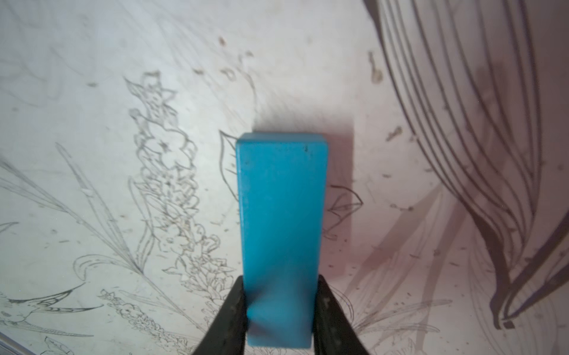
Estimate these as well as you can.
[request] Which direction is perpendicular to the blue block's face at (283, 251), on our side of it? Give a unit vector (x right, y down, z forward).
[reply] (0.00, 0.32, -0.95)
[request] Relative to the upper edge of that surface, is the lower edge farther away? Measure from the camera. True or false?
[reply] True
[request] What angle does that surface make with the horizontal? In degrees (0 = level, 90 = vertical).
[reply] 12°
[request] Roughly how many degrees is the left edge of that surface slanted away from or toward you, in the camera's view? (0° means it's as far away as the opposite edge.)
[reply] 1° away from me
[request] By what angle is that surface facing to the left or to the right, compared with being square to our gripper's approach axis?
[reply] 1° to the left
